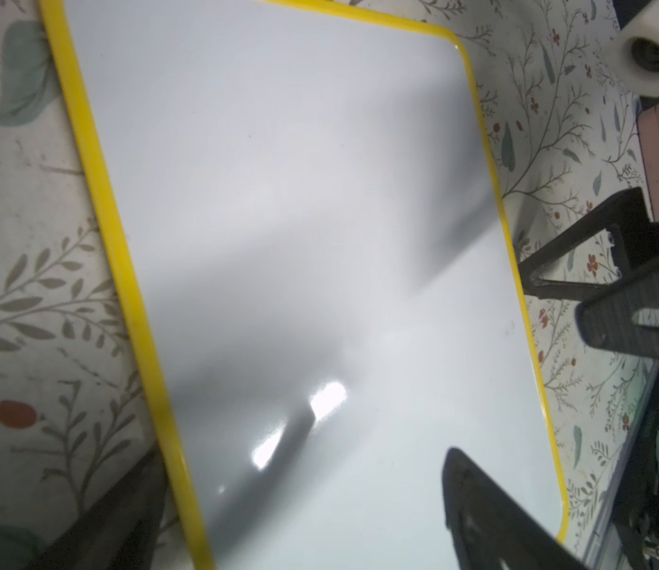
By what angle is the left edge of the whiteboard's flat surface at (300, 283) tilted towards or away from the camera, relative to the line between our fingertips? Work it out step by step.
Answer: Normal (right, down, forward): [0.56, -0.08, -0.82]
Line between the fingertips: [1.00, 0.00, 0.09]
Result: towards the camera by 29°
